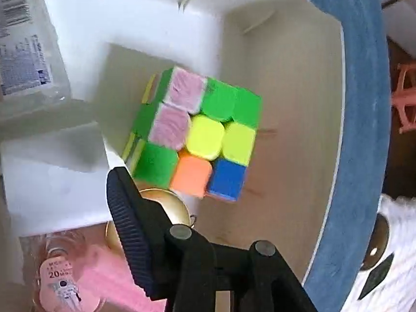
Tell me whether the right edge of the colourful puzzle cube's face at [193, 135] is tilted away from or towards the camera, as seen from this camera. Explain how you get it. Normal (right, down, forward): [0.38, 0.12, -0.92]
Result: away
